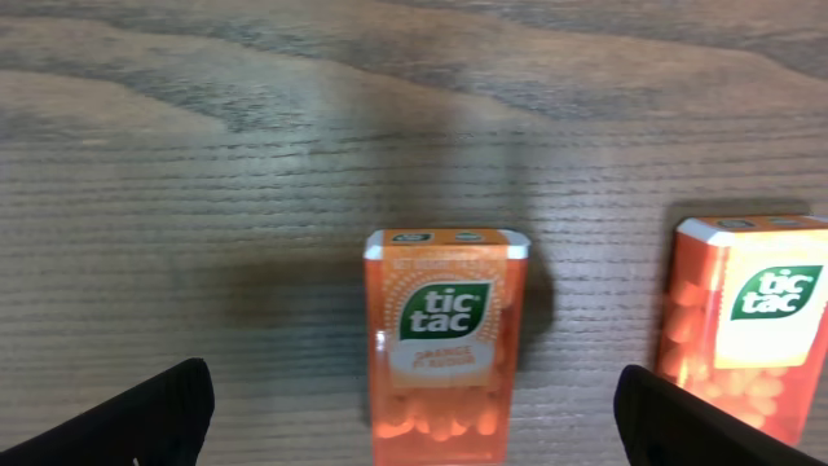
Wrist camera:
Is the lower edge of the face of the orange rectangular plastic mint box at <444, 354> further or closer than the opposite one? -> Further.
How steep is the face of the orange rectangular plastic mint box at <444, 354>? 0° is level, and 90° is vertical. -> 2°.
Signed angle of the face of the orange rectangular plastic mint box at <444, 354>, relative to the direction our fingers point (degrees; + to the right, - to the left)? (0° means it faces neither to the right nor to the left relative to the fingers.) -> 5
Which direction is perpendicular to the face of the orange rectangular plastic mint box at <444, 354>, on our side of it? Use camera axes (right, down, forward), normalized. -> [0.04, 0.28, -0.96]
